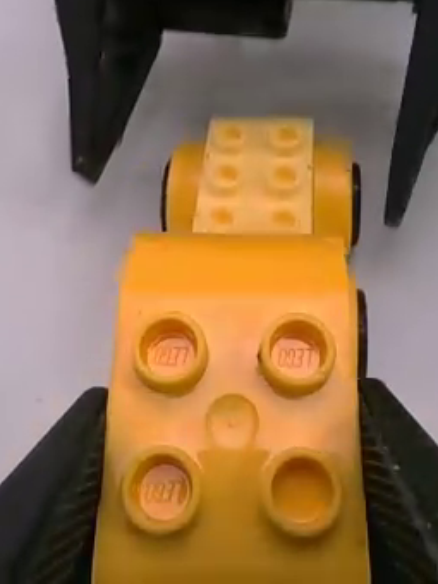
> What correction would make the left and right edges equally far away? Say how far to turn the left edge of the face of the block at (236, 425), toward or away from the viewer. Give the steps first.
Normal (right, down, forward): [-0.10, -0.31, -0.95]
Result: turn it 4° toward the viewer
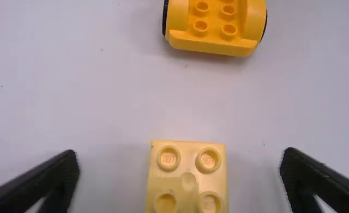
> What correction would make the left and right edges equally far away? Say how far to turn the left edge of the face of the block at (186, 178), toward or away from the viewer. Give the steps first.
Normal (right, down, forward): [0.06, -0.38, -0.92]
Result: turn it 6° away from the viewer
